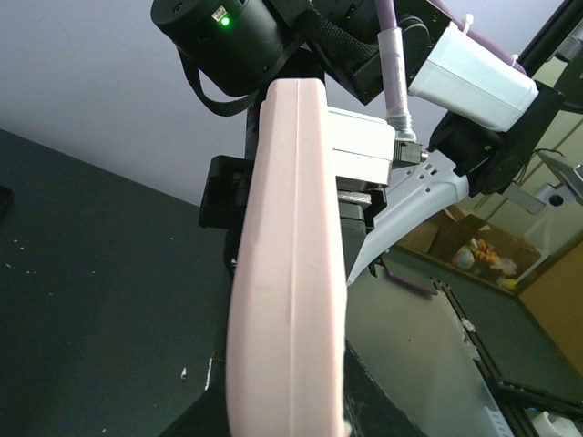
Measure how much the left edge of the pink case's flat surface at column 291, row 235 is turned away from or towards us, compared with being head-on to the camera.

away by 3 deg

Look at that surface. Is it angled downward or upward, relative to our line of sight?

up

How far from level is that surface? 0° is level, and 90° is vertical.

37 deg

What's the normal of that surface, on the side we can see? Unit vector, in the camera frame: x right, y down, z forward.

(-0.05, -0.61, -0.79)

